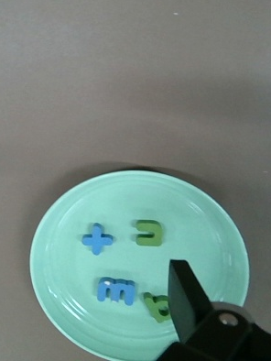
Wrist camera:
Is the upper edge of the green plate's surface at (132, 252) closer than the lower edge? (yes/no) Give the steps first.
Normal (right, down, forward): (0.00, 0.31, -0.95)
Result: yes
